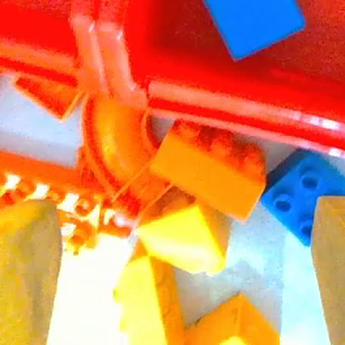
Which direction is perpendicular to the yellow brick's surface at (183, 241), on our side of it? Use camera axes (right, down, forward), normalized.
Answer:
(-0.21, 0.38, -0.90)
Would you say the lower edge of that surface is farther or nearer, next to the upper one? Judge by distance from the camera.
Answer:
farther
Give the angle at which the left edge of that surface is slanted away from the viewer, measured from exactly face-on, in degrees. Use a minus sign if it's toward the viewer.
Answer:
13
